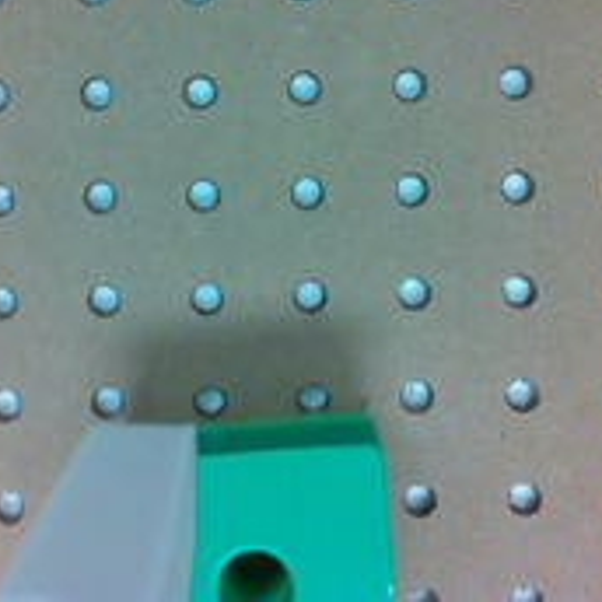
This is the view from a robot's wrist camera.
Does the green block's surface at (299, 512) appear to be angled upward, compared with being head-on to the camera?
nope
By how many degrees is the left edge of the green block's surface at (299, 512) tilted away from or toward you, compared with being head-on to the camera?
toward me by 2 degrees
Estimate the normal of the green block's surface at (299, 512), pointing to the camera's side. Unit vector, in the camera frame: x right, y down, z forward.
[0.04, 0.14, -0.99]
